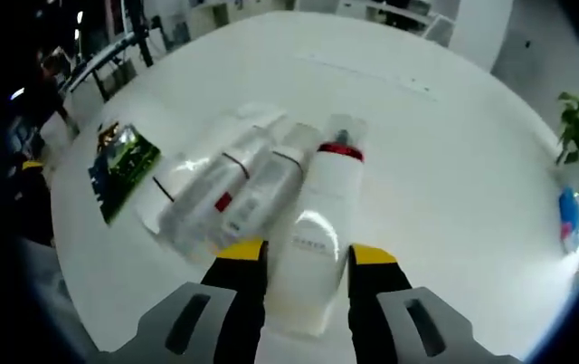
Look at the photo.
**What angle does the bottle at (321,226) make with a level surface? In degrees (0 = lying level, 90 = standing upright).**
5°

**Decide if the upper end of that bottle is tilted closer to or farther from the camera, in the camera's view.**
farther

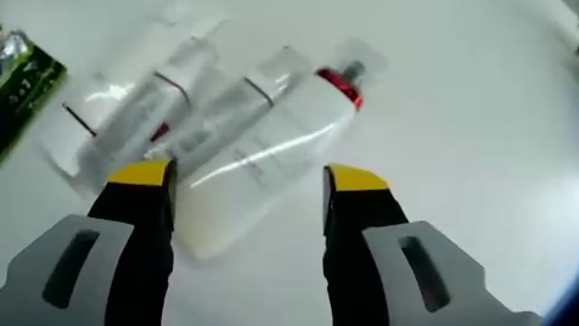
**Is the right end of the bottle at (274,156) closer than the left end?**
no

